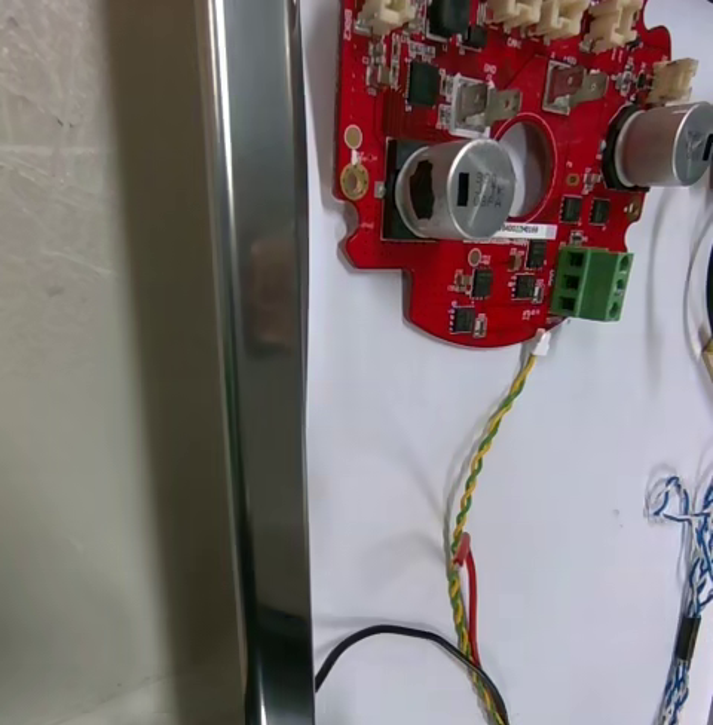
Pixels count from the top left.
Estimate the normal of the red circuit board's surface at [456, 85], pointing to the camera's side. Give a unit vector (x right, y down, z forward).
x=0.57, y=0.12, z=-0.82
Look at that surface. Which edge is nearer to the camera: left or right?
left
